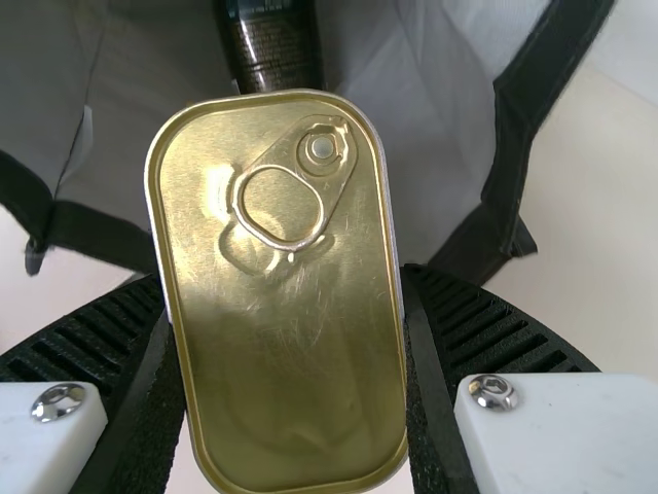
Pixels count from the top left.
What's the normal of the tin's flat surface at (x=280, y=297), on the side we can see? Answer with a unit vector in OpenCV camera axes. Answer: [0.04, 0.03, -1.00]
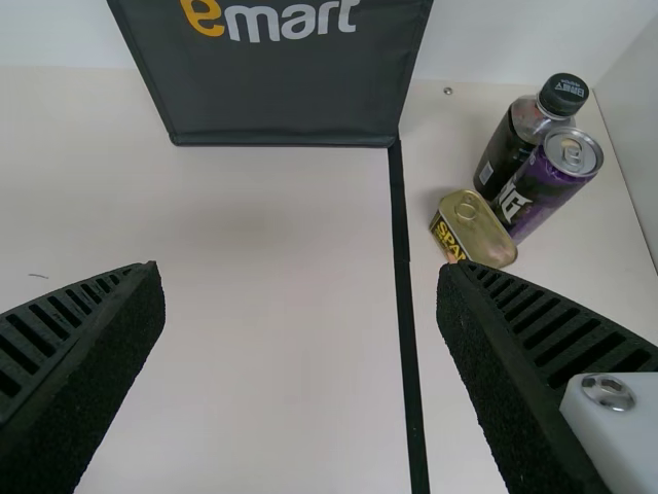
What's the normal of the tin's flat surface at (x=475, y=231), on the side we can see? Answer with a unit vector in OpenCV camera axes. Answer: [0.01, -0.42, -0.91]
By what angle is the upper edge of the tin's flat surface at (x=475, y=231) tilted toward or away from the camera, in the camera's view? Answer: away by 28°
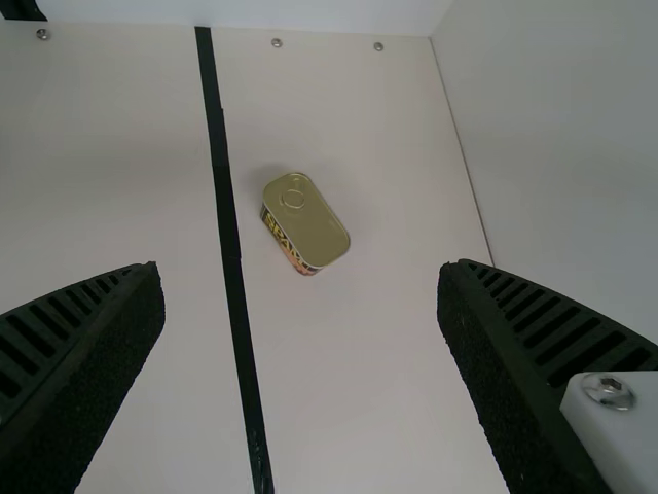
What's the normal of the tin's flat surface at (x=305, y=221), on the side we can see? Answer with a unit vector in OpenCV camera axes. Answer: [0.23, -0.27, -0.93]
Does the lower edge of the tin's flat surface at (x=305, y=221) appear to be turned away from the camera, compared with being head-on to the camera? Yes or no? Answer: no
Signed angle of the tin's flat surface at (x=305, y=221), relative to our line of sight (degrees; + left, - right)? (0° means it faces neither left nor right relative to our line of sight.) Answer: -11
